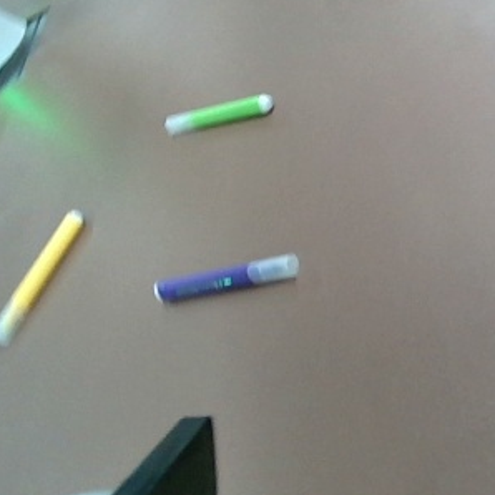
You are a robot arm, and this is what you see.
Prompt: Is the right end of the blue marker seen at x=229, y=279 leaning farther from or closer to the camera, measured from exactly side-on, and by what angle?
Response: 42° closer

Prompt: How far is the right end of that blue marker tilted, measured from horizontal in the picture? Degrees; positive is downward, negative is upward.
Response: -11

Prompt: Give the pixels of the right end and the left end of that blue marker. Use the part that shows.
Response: x=299, y=265 and x=155, y=294

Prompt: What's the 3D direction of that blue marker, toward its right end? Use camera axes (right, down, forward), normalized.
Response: (0.76, -0.17, -0.63)

